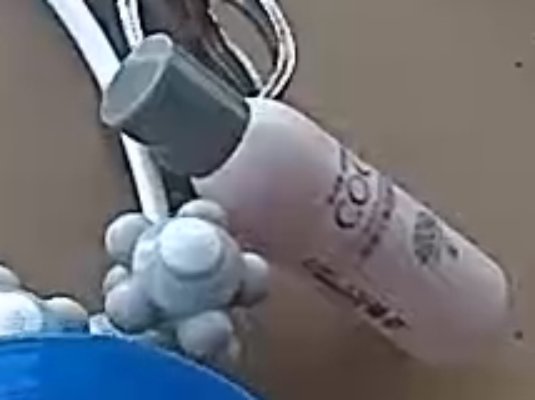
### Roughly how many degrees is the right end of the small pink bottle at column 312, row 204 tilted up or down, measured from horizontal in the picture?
Down by 37 degrees

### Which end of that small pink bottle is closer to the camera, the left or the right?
Left

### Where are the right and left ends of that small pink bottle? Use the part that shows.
column 503, row 349 and column 120, row 60

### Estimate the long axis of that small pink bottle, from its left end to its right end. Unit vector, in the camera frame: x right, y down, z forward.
[0.71, 0.52, 0.47]

